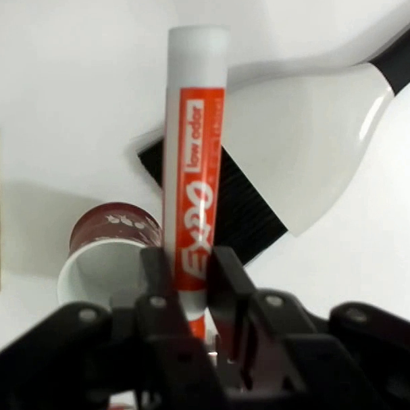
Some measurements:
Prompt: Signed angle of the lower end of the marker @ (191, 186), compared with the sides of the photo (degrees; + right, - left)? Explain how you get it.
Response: Ends: lower (184, 337); upper (198, 26)
Result: -3

